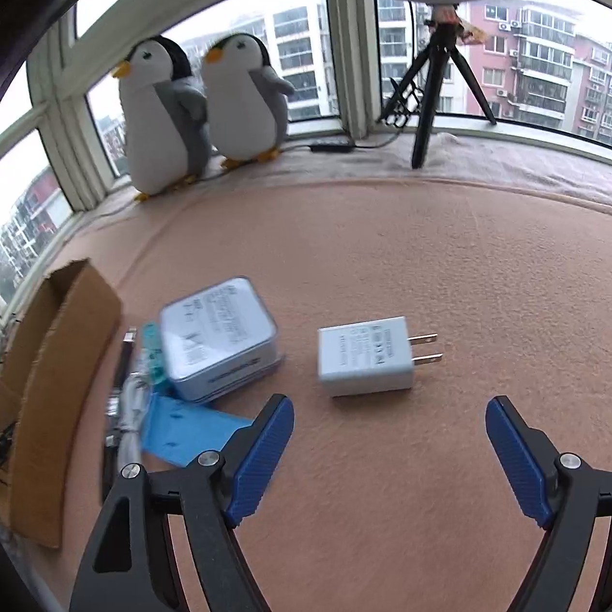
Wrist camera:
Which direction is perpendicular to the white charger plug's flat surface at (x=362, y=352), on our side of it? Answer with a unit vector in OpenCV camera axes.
[-0.28, -0.59, -0.76]

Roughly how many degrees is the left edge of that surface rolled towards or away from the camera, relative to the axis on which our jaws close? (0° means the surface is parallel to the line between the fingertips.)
Away from the camera by 3 degrees.

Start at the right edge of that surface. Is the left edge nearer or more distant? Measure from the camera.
More distant.

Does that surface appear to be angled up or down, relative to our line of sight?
Up.

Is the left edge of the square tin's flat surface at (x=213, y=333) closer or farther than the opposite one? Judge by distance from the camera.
Farther.

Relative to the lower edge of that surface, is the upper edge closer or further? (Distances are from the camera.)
Further.

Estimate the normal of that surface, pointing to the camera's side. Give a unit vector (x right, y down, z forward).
[-0.09, -0.72, -0.69]

